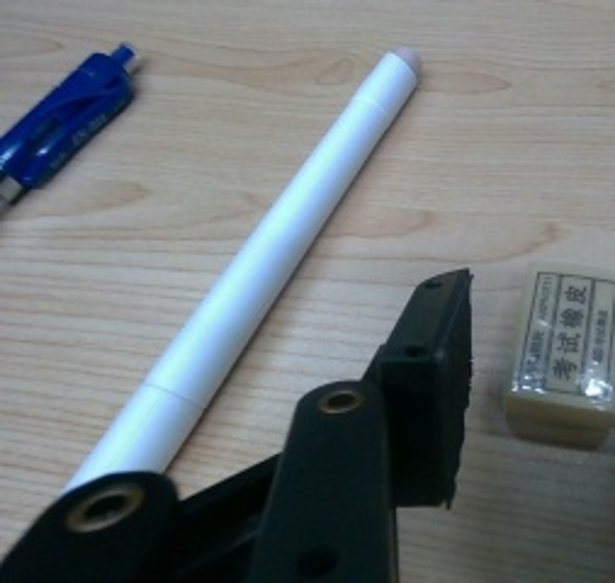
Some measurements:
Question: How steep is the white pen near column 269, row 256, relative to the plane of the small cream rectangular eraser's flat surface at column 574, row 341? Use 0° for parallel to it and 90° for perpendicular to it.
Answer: 1°

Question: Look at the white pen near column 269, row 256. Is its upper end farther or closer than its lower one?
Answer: farther

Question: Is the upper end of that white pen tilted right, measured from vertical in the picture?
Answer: yes

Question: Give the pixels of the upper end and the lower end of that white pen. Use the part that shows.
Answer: column 413, row 51 and column 99, row 500

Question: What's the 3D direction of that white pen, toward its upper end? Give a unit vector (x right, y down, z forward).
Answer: (0.47, -0.81, 0.35)

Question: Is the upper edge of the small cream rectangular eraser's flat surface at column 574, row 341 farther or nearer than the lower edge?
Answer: farther

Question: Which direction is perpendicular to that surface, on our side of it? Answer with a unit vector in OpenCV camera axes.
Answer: (-0.33, -0.55, -0.77)

